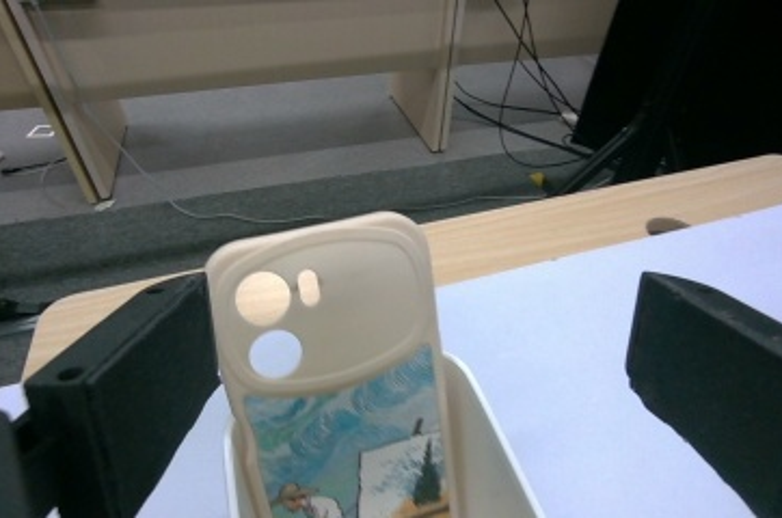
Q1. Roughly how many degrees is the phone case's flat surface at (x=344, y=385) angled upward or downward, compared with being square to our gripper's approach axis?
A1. Upward by 5°

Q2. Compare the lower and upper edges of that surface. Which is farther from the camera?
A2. The lower edge

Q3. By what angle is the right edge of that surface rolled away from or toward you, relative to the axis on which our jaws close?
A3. Away from me by 17°

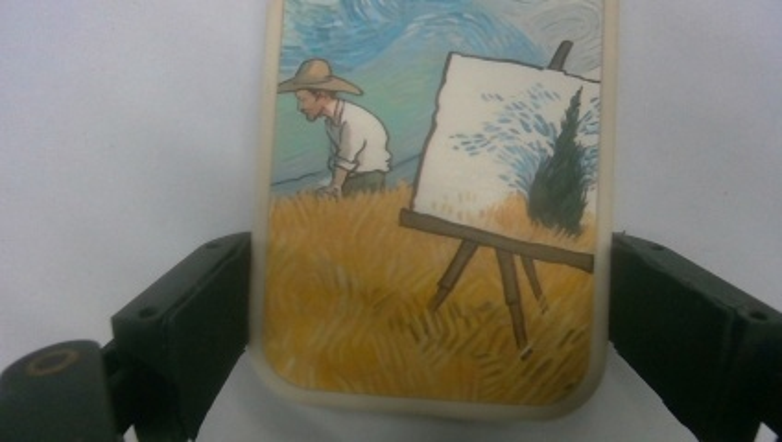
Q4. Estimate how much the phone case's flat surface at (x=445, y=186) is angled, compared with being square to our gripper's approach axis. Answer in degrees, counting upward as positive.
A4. 21

